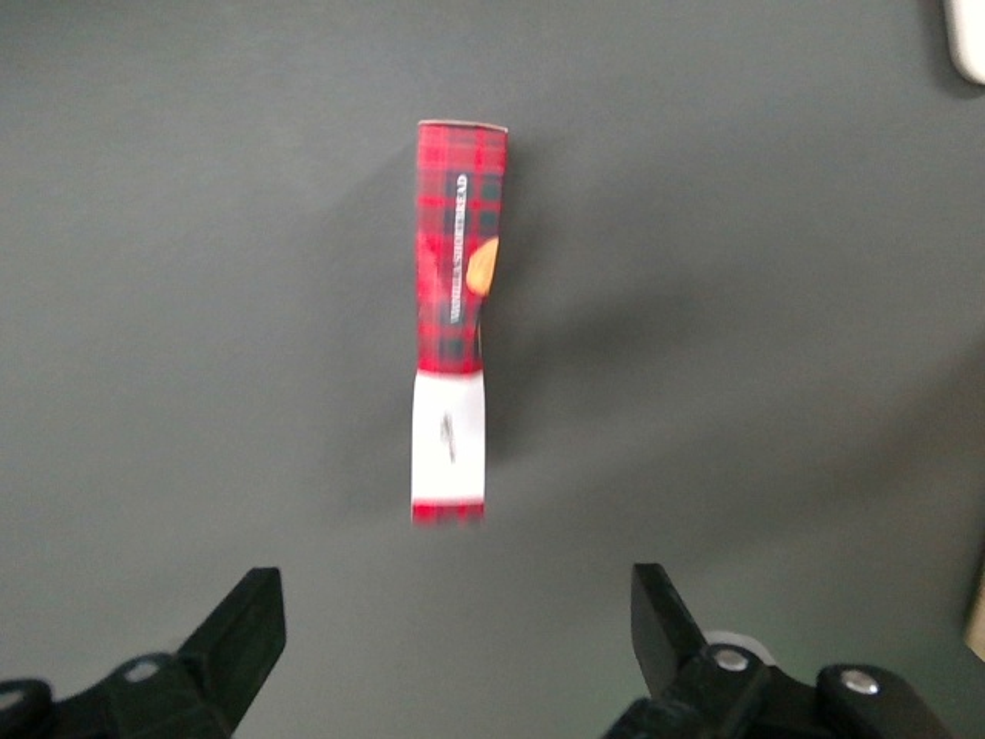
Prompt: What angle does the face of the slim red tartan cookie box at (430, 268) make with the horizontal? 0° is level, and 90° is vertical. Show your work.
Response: Normal (right, down, forward): [0.12, 0.32, -0.94]
Up: [0.09, 0.32, -0.94]
Result: 2°

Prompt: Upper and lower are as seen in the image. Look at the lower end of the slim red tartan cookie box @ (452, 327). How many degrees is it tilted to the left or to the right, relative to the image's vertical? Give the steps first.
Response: Ends: lower (444, 523); upper (461, 121)
Result: Left by 2°

